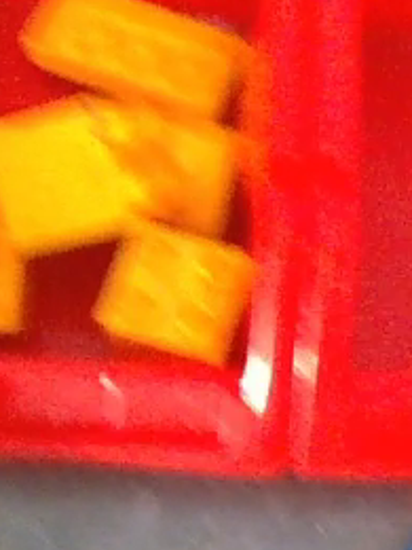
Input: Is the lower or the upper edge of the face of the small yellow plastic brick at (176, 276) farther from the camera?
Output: upper
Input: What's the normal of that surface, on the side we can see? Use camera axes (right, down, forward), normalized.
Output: (-0.07, -0.43, -0.90)
